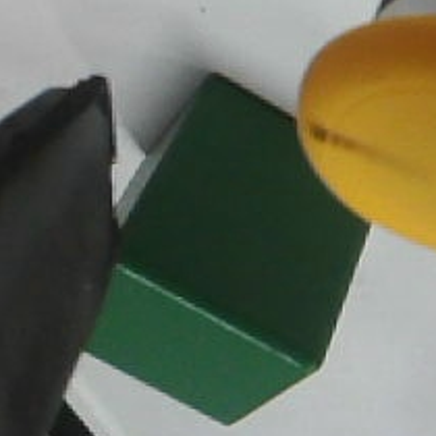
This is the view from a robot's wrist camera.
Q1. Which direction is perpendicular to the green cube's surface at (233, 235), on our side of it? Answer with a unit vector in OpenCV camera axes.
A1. (0.35, -0.35, -0.87)

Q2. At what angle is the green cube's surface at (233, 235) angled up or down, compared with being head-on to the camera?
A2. up by 21 degrees

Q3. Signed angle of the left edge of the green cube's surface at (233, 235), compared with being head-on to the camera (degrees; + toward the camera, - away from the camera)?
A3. 23

